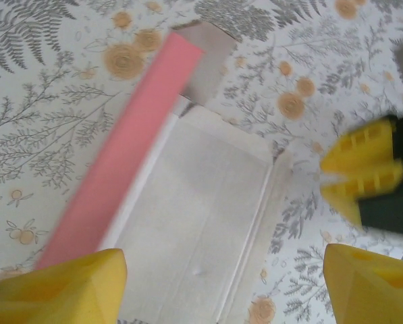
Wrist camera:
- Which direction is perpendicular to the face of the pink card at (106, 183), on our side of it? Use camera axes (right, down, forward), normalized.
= [0.23, -0.12, -0.96]
